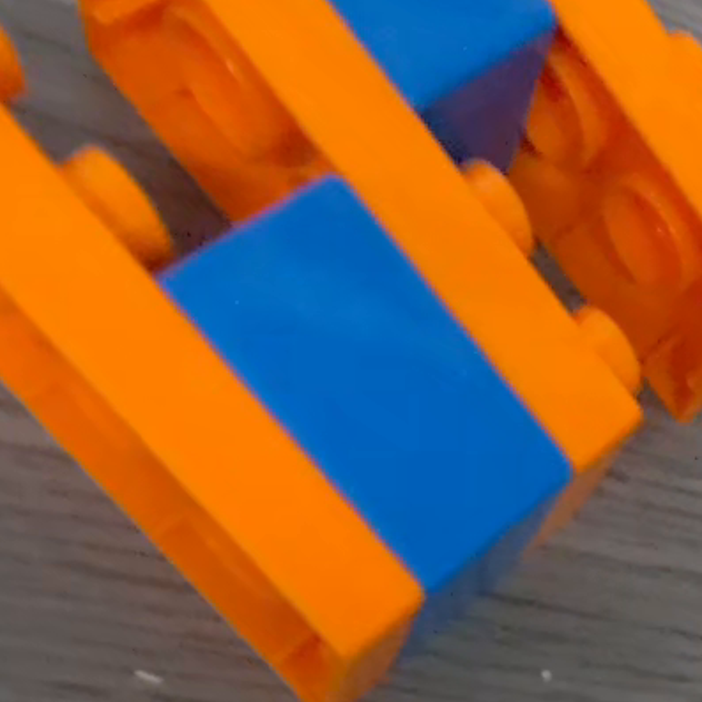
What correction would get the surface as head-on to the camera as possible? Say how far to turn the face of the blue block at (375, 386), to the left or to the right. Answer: Turn it to the left by 7 degrees
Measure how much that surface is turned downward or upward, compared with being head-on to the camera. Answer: Upward by 23 degrees
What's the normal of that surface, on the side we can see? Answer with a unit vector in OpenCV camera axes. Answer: (0.10, -0.41, -0.90)
